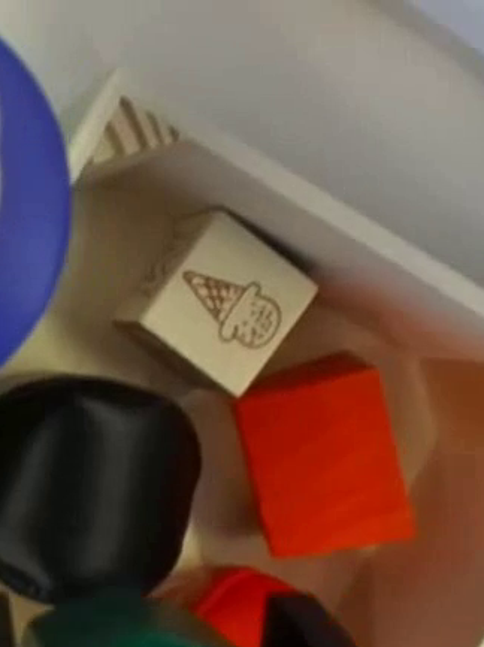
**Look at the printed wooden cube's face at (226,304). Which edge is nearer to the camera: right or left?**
Left.

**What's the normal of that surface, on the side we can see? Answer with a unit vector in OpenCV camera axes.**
[0.35, 0.03, -0.94]

